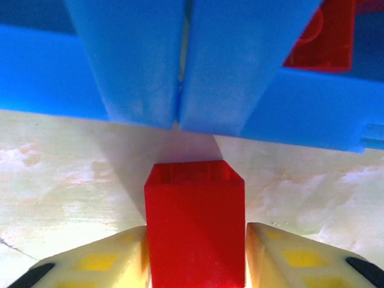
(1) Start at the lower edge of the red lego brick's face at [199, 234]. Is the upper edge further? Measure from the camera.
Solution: no
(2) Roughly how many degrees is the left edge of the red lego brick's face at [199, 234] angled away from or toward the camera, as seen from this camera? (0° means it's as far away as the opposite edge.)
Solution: toward by 4°
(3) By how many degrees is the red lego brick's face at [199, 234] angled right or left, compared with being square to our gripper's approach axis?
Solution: right by 4°
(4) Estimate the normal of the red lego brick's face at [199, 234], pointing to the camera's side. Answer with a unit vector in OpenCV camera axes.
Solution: x=0.04, y=0.08, z=-1.00
